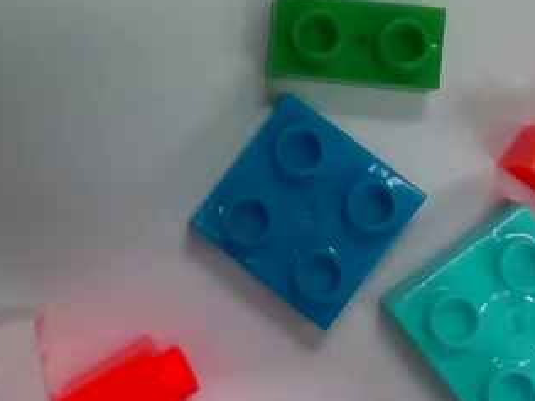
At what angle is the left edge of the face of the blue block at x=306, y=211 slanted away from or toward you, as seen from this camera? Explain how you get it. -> Normal (right, down, forward): x=0.06, y=0.08, z=-1.00
Result: toward me by 5°
